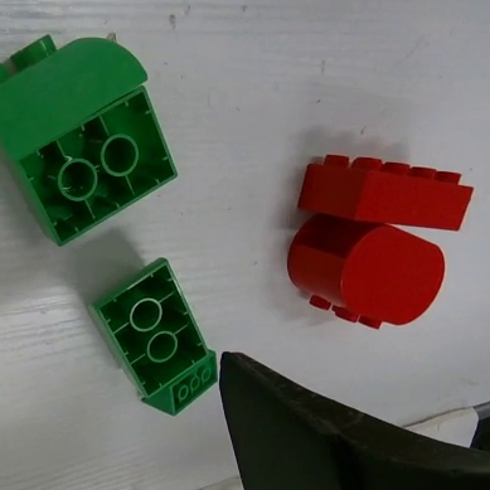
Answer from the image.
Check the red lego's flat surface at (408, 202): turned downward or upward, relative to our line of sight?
downward

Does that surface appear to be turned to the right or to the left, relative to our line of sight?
to the right

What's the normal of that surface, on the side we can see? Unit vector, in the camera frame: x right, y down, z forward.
[0.60, 0.21, -0.77]

